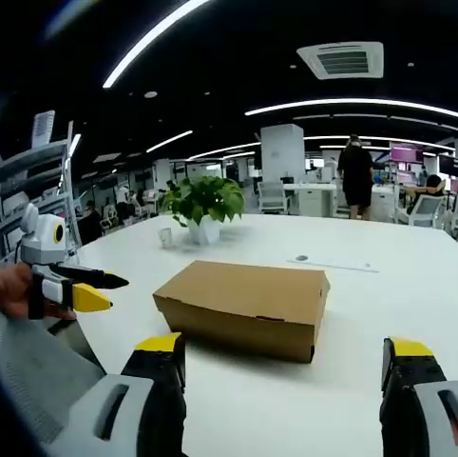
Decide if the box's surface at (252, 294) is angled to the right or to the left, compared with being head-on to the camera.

Left

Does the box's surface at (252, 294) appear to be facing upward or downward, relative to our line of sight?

Up

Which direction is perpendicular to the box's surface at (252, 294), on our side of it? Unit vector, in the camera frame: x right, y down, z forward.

(-0.13, -0.96, -0.25)

